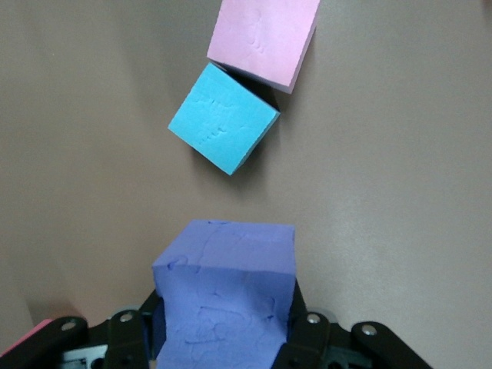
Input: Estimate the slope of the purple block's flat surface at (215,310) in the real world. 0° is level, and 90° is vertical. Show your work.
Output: Normal (right, down, forward): [-0.13, 0.18, -0.97]
Up: [-0.16, 0.21, -0.96]
Result: 3 degrees
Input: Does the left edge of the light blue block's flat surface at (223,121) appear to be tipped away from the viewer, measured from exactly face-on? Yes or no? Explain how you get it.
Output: Normal (right, down, forward): [-0.16, 0.20, -0.97]
Result: yes
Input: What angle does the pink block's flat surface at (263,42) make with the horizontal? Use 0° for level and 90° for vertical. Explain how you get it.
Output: Normal (right, down, forward): [-0.16, 0.22, -0.96]
Up: [-0.16, 0.21, -0.96]
Result: 1 degree
